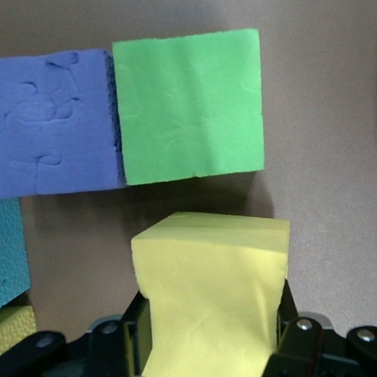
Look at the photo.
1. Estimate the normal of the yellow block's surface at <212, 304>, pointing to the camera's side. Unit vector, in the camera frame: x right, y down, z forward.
x=-0.27, y=0.14, z=-0.95
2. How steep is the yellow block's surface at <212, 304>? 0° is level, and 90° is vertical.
9 degrees
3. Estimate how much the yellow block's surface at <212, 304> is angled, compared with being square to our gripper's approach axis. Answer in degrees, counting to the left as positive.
8
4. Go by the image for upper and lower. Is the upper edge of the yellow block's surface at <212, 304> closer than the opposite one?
yes
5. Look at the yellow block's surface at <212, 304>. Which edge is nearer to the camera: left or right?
the right edge
